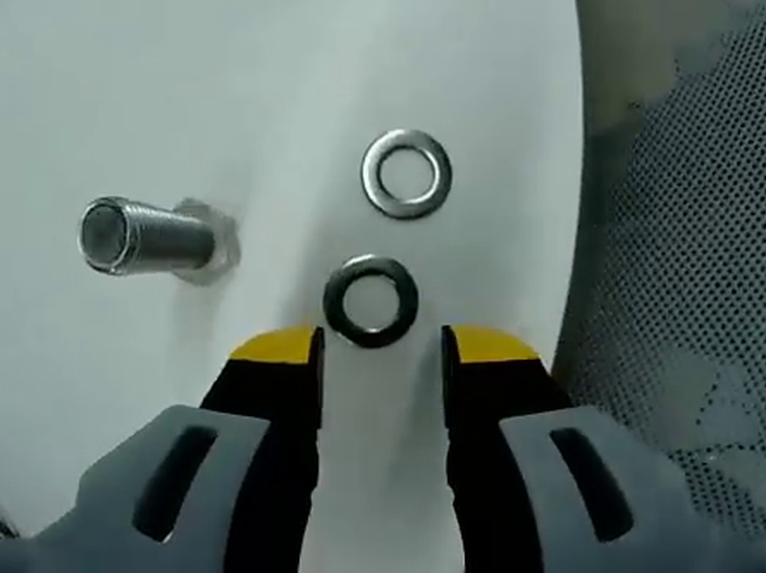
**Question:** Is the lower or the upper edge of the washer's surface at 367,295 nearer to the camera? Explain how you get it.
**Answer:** Normal (right, down, forward): (0.12, 0.13, -0.99)
Result: the upper edge

